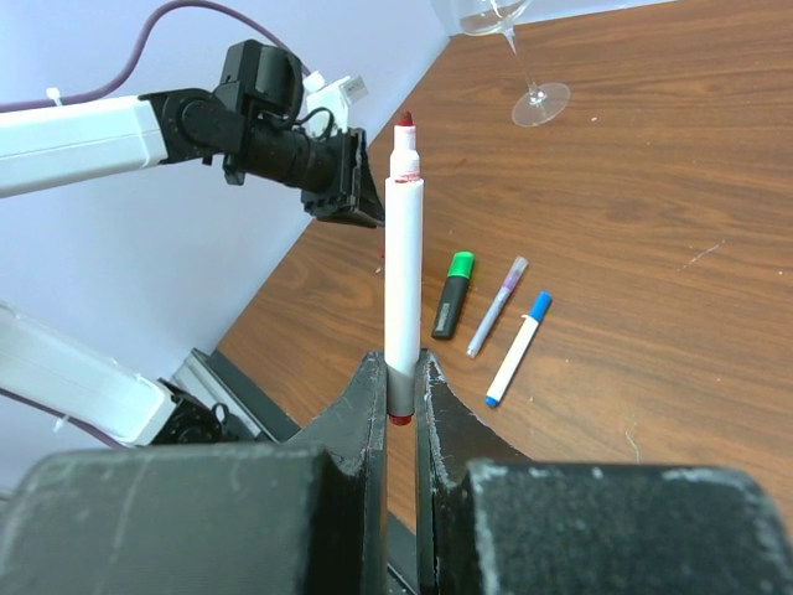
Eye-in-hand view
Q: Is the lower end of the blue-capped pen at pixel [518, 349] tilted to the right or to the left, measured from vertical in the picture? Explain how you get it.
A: Ends: lower [488, 405]; upper [547, 293]
Result: left
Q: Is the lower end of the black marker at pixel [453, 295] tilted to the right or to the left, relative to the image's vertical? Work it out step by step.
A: Ends: lower [440, 339]; upper [466, 251]
Result: left
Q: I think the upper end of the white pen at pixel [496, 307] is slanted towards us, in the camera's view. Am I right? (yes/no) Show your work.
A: Ends: upper [523, 258]; lower [469, 355]
Axis, lower to upper (right, down, forward): (0.51, -0.83, 0.24)
Result: no
